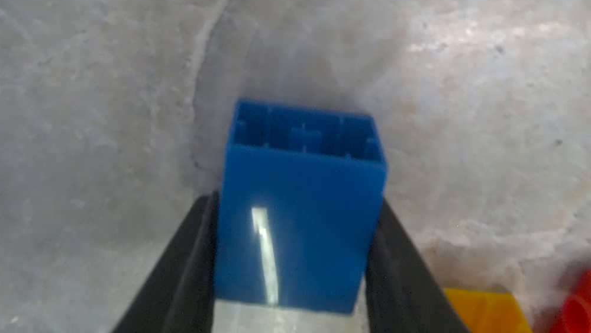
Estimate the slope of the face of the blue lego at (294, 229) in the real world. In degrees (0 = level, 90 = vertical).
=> 5 deg
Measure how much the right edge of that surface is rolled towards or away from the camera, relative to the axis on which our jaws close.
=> towards by 3 deg
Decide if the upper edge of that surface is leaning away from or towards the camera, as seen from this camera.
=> towards
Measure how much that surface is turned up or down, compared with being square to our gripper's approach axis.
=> up by 13 deg
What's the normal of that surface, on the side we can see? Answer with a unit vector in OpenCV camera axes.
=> (-0.03, 0.60, -0.80)
